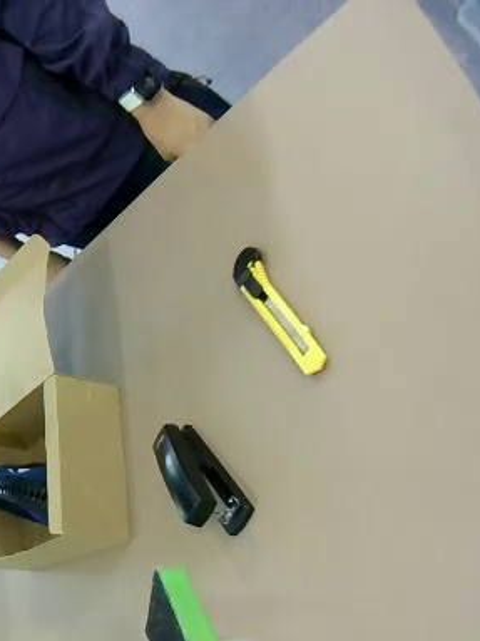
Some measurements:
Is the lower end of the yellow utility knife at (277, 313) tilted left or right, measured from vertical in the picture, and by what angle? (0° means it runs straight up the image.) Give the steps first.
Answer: Ends: lower (319, 371); upper (233, 257)
Result: 37° right
